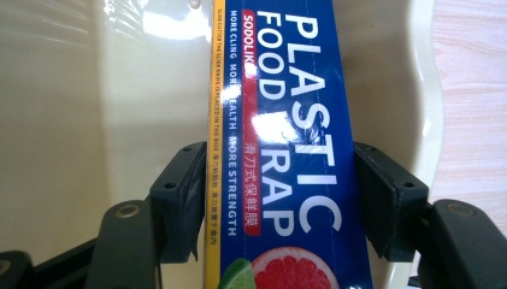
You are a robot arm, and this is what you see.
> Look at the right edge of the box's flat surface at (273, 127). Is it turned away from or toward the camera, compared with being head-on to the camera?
Away from the camera
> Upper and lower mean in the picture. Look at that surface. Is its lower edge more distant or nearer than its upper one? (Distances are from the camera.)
Nearer
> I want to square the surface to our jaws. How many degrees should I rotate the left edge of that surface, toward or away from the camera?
Turn it 8° away from the camera
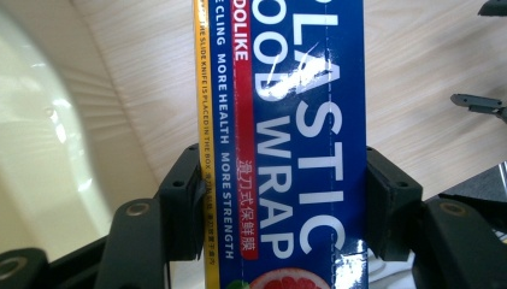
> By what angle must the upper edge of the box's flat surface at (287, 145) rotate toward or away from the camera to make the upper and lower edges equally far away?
0°
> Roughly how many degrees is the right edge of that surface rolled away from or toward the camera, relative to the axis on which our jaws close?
3° away from the camera
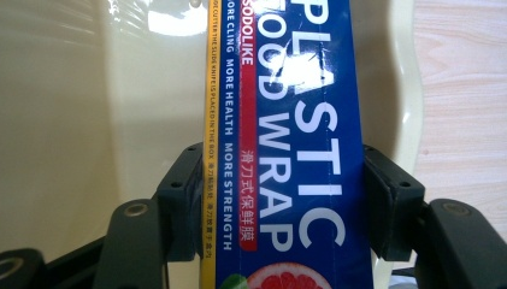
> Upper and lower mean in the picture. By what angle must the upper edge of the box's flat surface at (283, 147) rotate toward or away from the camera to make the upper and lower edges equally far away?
Turn it 6° toward the camera
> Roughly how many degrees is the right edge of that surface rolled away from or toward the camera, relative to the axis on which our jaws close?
3° away from the camera
